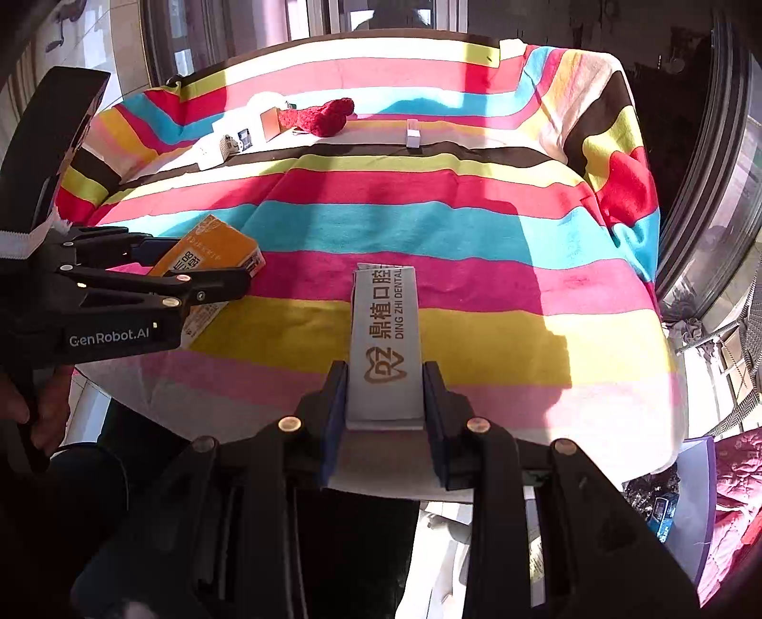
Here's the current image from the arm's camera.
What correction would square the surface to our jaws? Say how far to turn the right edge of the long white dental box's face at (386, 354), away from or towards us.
turn it away from us by 2°
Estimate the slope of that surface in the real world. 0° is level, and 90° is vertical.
3°
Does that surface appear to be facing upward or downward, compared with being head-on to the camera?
up
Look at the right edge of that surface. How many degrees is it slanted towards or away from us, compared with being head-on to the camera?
towards by 2°
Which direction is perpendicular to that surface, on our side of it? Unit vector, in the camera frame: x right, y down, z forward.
x=-0.05, y=-0.58, z=-0.81
